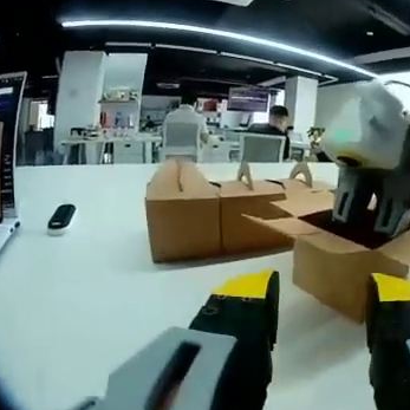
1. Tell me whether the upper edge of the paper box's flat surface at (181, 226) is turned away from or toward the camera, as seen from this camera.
Toward the camera.
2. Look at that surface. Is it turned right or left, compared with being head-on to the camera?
Right.
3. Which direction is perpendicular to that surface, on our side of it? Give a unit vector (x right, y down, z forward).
(0.21, 0.31, -0.93)
